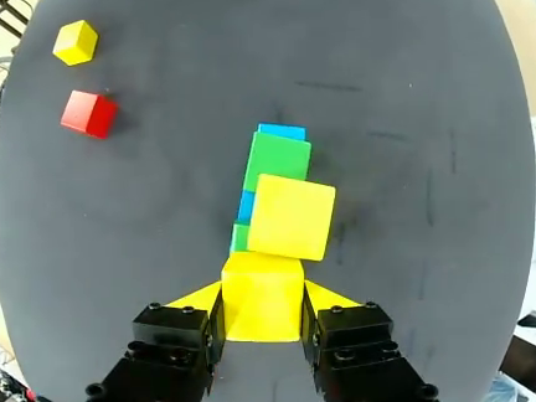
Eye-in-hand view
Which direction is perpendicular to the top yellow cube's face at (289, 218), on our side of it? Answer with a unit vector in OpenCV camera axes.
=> [0.04, 0.04, -1.00]
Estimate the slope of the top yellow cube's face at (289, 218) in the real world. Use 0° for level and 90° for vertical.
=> 1 deg
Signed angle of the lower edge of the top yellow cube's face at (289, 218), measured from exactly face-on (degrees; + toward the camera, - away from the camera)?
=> -6
